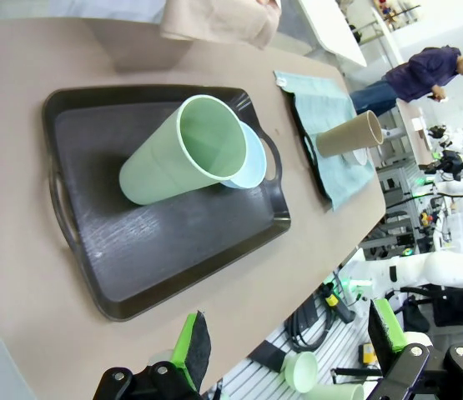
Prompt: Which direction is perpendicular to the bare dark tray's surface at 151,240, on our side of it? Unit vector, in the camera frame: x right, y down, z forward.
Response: (0.67, -0.22, -0.71)

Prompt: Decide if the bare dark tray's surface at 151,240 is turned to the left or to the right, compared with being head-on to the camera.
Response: right

